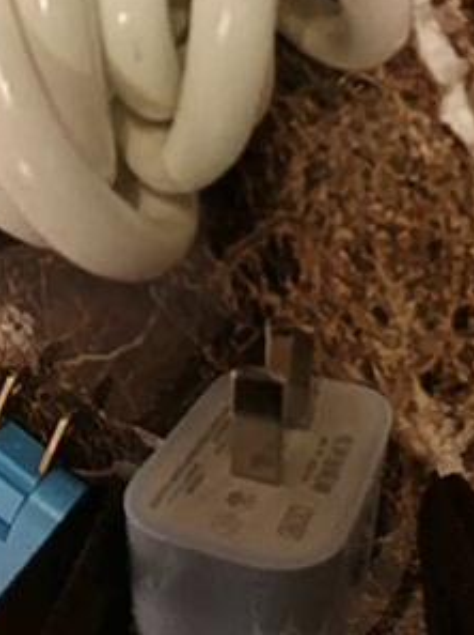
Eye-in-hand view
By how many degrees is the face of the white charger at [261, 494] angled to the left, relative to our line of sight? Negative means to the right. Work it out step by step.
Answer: Normal (right, down, forward): (0.09, -0.88, -0.47)
Result: -9
